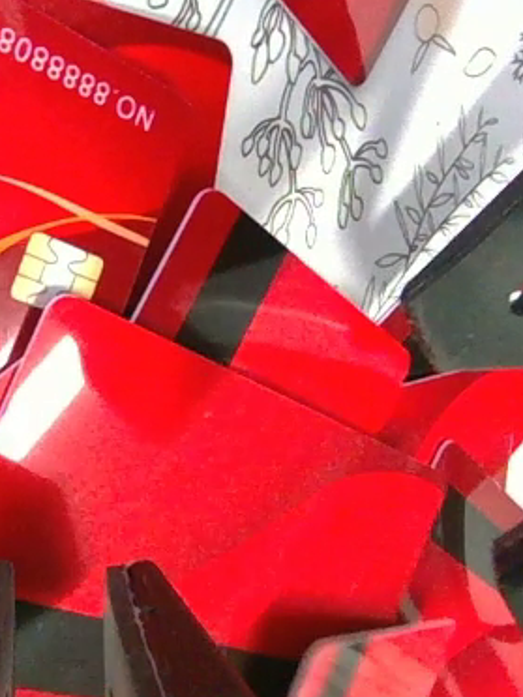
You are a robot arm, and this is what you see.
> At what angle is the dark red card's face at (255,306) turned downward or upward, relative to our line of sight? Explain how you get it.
Normal (right, down, forward): [0.70, 0.21, -0.68]
Result: down by 14°
